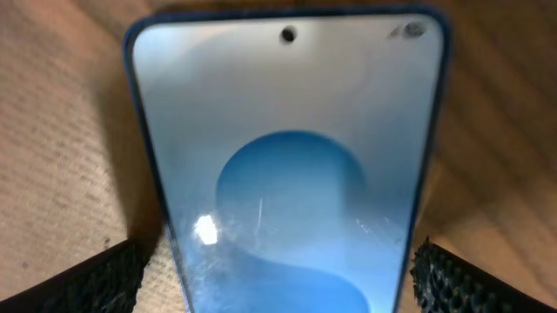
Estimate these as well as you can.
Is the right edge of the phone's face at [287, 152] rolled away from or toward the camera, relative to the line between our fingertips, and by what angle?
Away by 4 deg
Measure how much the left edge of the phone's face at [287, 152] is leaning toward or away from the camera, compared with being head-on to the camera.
Toward by 5 deg
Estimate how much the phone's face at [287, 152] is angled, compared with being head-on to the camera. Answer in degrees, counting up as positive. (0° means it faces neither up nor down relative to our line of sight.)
-23
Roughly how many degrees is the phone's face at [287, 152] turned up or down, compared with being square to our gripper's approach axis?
Up by 2 deg
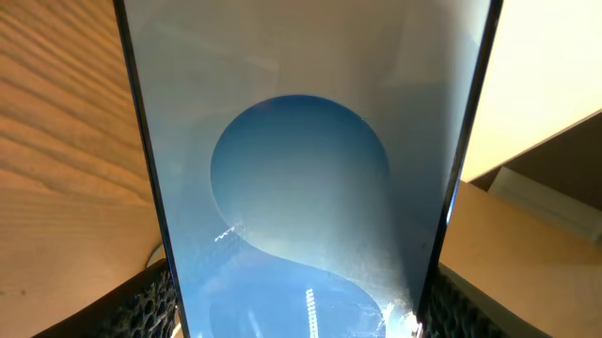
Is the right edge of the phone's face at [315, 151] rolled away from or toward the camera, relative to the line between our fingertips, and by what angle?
Toward by 2 deg
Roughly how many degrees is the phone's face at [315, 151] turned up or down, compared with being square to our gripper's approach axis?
Up by 6 deg
